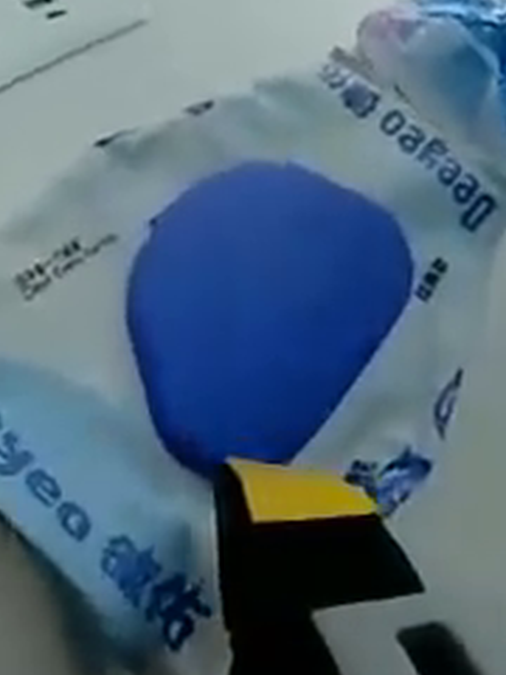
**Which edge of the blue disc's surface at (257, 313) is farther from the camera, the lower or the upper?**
Upper.

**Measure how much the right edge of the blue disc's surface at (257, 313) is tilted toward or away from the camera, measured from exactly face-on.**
26 degrees away.

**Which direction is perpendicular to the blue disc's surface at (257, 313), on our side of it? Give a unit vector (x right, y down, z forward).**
x=0.40, y=-0.34, z=-0.85

